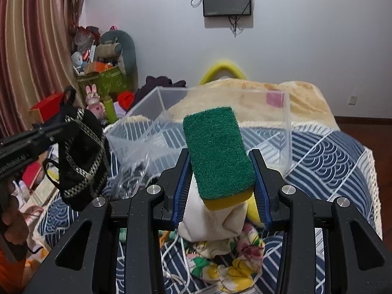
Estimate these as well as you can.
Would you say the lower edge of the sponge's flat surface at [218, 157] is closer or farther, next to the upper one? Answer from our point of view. Closer
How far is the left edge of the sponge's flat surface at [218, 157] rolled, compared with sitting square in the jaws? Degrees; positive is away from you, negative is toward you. 6
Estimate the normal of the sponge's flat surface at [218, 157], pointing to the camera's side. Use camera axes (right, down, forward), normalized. x=-0.21, y=-0.38, z=-0.90
